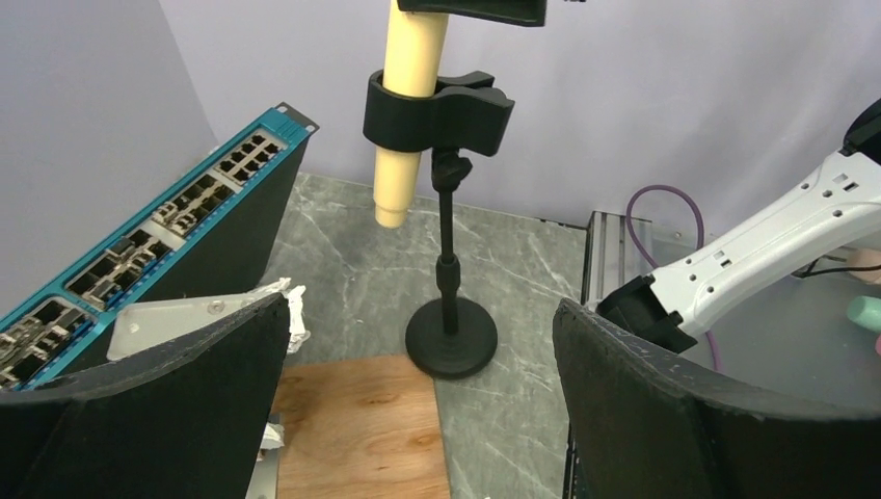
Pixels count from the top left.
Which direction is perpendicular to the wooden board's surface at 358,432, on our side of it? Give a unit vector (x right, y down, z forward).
x=0.03, y=-0.68, z=-0.73
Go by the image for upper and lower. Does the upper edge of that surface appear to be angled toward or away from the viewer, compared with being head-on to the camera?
away from the viewer
